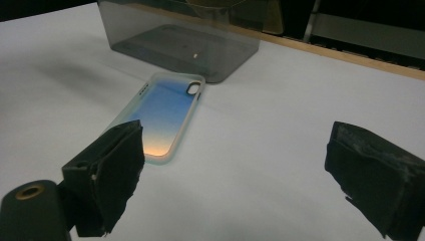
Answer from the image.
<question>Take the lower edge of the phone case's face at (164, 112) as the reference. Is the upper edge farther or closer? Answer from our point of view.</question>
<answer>Farther</answer>
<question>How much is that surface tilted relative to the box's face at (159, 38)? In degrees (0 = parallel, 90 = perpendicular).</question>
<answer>90°</answer>
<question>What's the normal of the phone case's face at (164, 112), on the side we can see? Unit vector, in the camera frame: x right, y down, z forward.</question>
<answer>x=0.03, y=-0.75, z=-0.66</answer>
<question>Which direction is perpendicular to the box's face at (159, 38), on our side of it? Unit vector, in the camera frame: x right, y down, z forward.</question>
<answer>x=-0.51, y=0.55, z=-0.66</answer>
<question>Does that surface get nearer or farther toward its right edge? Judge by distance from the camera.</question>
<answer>Nearer</answer>
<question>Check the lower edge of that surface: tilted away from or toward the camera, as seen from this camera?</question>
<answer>Away from the camera</answer>
